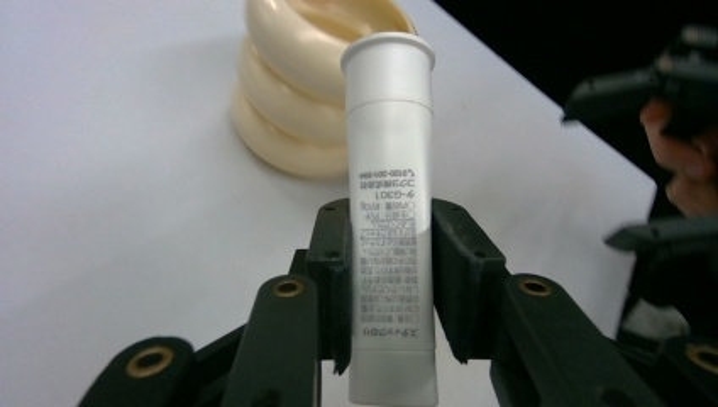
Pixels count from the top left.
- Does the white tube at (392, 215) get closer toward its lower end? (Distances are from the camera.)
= Yes
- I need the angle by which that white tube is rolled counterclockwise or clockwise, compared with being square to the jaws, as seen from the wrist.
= 1° counterclockwise
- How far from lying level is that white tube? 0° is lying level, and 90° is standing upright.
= 23°
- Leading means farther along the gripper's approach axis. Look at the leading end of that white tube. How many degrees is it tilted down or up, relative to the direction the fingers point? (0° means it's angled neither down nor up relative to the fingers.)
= 61° up
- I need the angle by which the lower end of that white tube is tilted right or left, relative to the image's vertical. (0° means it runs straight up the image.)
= 2° right
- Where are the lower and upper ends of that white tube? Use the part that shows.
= (398, 404) and (386, 32)
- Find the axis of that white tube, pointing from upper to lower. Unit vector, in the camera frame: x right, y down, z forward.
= [0.01, 0.98, -0.19]
